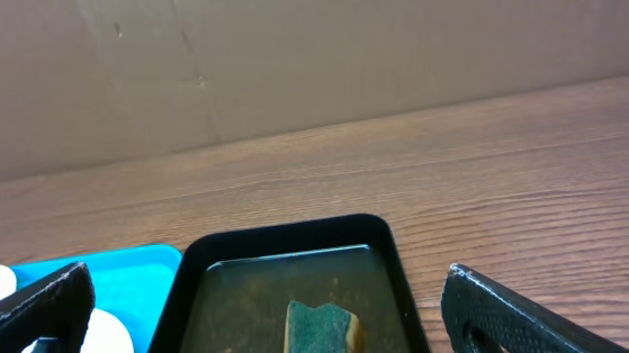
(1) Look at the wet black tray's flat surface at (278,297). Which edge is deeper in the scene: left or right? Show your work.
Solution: Normal (right, down, forward): (-0.16, -0.84, -0.52)
Result: Left
